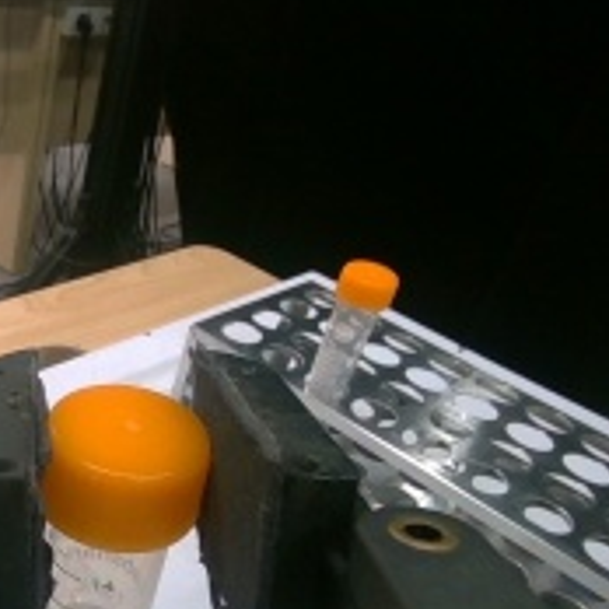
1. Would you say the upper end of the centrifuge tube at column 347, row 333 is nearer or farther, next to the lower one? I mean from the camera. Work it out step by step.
Ends: upper column 376, row 263; lower column 318, row 400
Axis, lower to upper (right, down, forward): [0.28, -0.83, -0.48]
Result: nearer
